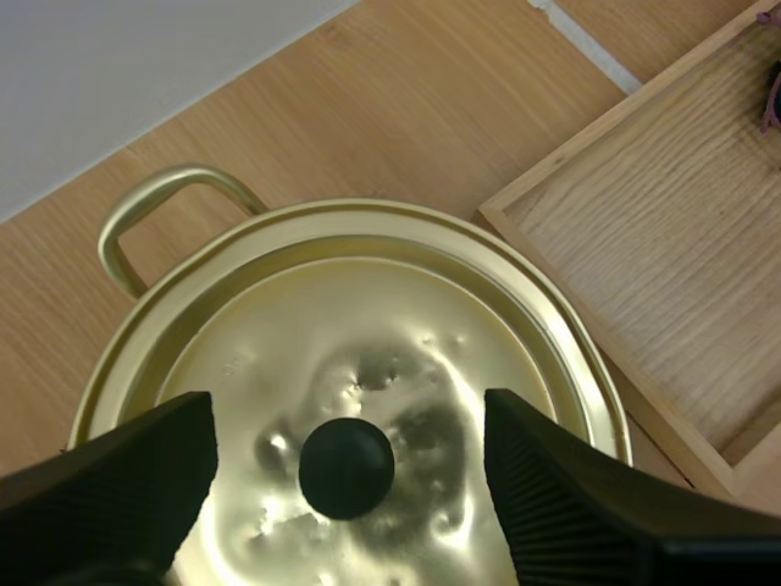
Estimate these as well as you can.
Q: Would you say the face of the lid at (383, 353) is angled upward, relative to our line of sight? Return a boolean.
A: true
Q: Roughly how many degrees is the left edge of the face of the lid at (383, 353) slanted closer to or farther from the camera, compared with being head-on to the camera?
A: 0 degrees
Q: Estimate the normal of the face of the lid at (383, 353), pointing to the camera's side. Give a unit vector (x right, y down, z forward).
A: [0.01, -0.30, -0.95]
